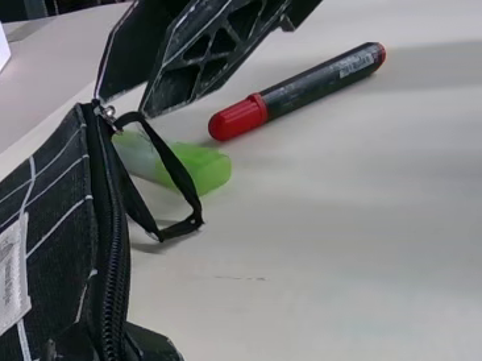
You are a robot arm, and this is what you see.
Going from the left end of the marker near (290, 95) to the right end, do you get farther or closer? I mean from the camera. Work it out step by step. Ends: right (385, 51); left (210, 133)
Axis, left to right (right, down, forward): (0.77, -0.37, 0.52)
Result: Farther
